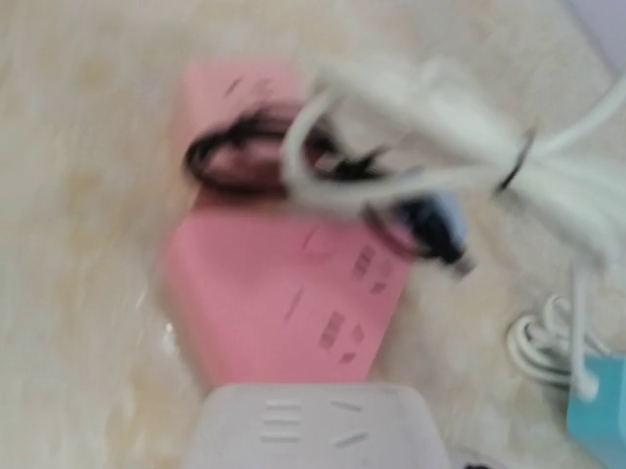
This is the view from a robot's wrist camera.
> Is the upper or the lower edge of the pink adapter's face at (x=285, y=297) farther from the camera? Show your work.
Normal (right, down, forward): x=0.51, y=-0.26, z=-0.82
Result: Upper.
